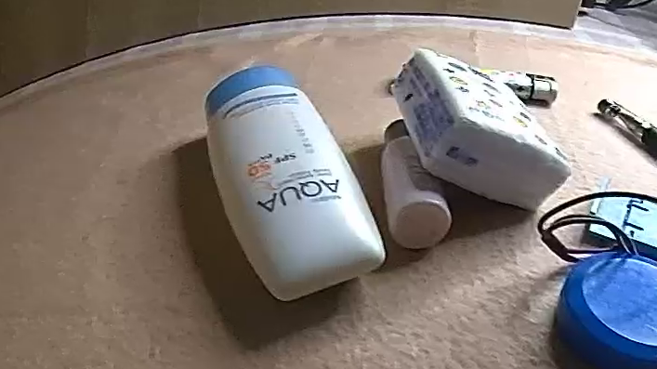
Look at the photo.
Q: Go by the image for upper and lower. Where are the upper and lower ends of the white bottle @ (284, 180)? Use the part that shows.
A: (240, 69) and (335, 292)
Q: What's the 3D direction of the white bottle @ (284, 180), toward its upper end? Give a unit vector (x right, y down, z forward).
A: (-0.32, -0.59, 0.74)
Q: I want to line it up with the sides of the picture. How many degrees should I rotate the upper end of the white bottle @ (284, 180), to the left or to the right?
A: Turn it to the right by 23°.
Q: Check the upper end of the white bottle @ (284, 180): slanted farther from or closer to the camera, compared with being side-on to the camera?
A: Farther from the camera.
